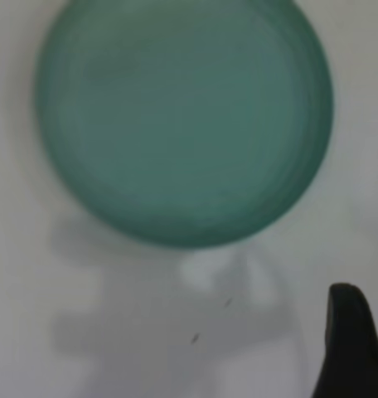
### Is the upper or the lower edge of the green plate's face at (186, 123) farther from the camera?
Upper

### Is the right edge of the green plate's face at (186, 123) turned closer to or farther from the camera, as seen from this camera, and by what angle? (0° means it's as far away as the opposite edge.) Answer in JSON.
{"direction": "farther", "degrees": 4}

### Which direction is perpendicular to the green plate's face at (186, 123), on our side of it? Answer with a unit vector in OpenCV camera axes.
x=0.07, y=-0.09, z=-0.99

